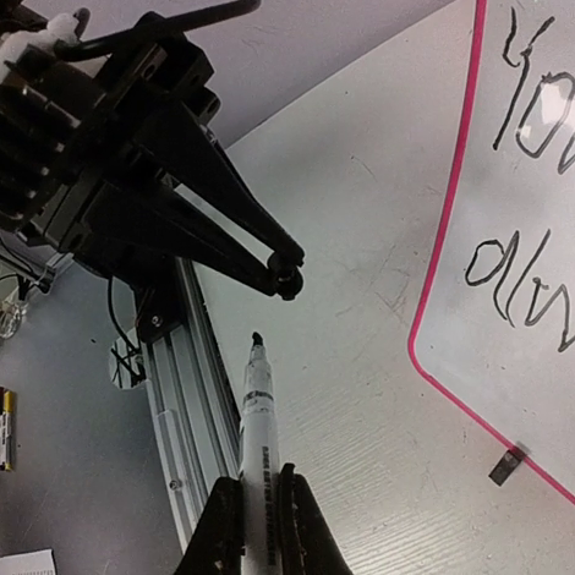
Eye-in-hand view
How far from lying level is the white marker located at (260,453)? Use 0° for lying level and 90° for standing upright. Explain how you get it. Ends: lower (260,574); upper (259,333)
Axis, upper to lower (right, down, forward): (0.06, 0.51, -0.86)
Up: (-0.45, -0.42, -0.79)
Result: 26 degrees
